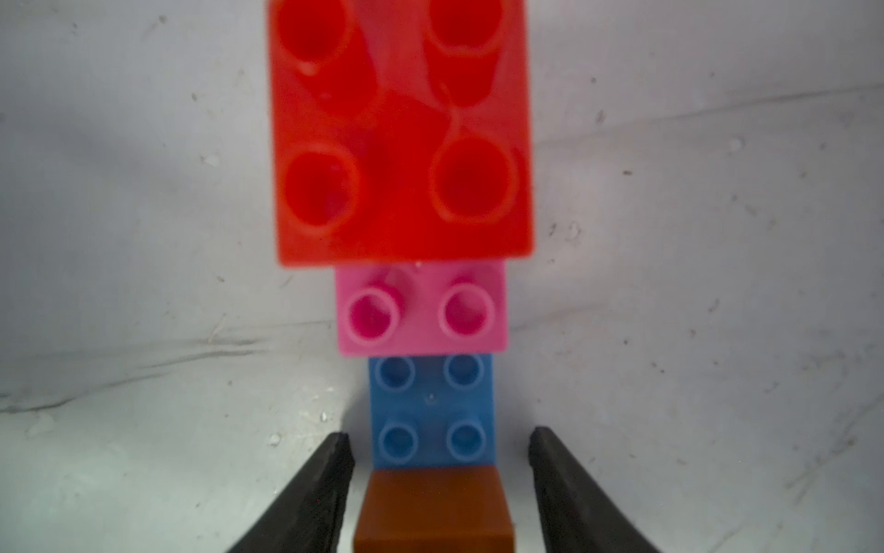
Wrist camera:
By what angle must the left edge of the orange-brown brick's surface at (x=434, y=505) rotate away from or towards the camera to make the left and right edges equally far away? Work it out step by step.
Normal (right, down, forward): [-0.03, -0.99, -0.12]
Result: Turn it 3° towards the camera.
